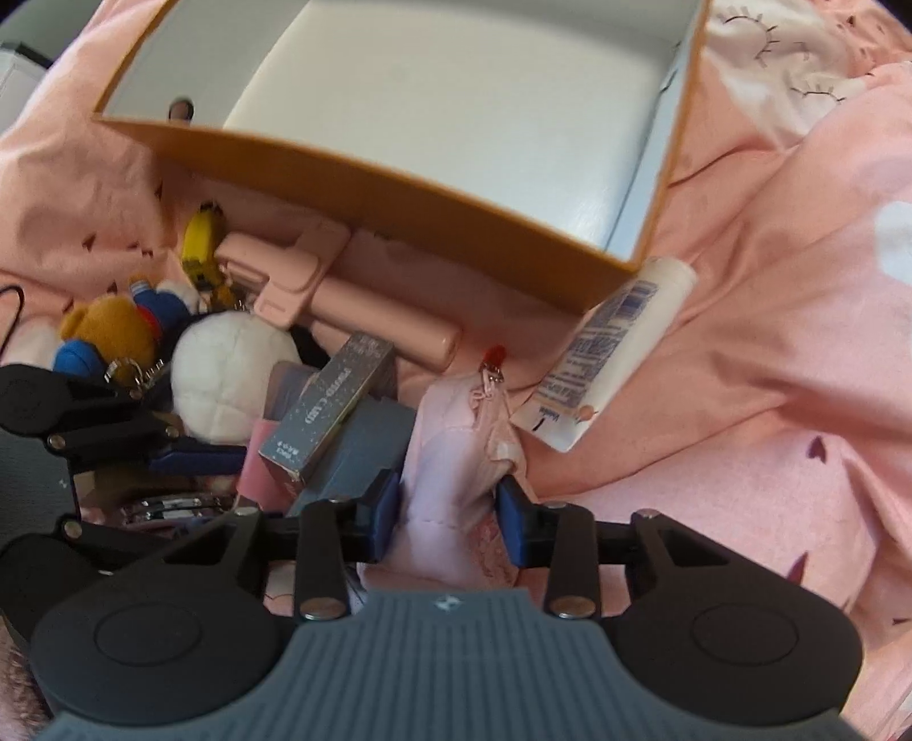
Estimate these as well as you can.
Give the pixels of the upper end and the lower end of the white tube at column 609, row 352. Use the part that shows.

column 684, row 262 and column 530, row 439

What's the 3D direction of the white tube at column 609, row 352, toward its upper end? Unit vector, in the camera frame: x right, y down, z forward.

x=0.70, y=-0.72, z=0.04

